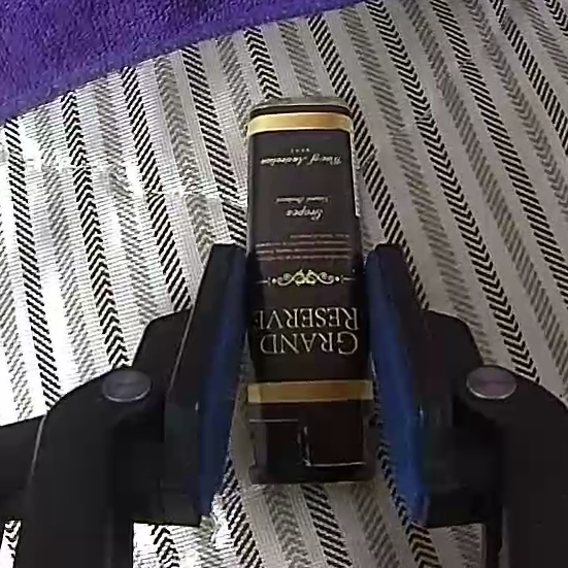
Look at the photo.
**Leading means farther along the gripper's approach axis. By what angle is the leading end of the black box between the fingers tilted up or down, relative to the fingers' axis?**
Up by 50°

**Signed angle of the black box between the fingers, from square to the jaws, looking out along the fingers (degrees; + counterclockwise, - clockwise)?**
3

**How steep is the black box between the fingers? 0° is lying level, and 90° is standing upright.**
6°

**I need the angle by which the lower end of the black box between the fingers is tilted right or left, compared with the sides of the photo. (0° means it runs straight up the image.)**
Right by 2°

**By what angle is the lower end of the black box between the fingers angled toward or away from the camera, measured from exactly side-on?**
Toward the camera by 8°

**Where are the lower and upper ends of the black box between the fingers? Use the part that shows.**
[316, 481] and [301, 102]

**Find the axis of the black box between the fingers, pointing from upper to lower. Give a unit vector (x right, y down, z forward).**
x=0.03, y=0.99, z=-0.14

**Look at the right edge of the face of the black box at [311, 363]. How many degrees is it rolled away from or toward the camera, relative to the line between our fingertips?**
Away from the camera by 3°

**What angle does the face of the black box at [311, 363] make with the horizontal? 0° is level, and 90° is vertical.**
10°

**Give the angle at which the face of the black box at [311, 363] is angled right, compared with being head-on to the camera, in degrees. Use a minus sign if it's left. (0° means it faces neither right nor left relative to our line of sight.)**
5

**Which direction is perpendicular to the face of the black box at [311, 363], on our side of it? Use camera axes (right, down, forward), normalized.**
x=0.04, y=-0.08, z=-1.00

